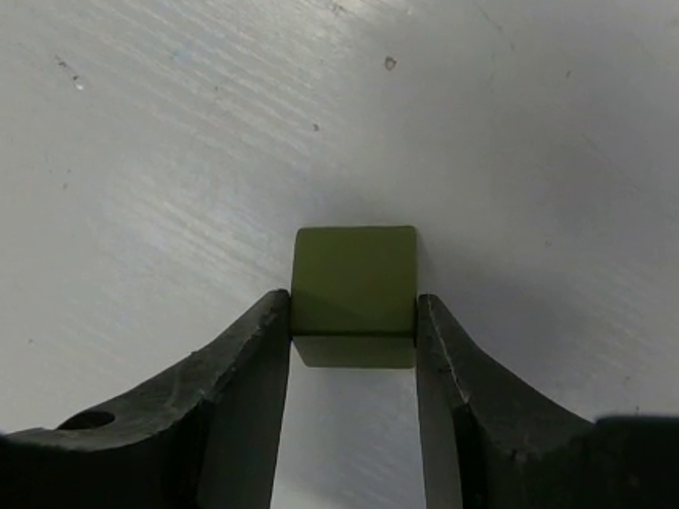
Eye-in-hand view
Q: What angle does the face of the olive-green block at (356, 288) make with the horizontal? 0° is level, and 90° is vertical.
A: 34 deg
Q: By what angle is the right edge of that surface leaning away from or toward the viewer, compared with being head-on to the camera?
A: 3 deg toward
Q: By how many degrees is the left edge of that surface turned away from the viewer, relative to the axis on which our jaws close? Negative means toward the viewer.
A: 1
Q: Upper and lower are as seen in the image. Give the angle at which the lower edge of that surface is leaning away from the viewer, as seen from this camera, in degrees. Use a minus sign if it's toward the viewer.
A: -11
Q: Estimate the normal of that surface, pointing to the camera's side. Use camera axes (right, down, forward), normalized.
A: [-0.08, -0.25, -0.97]
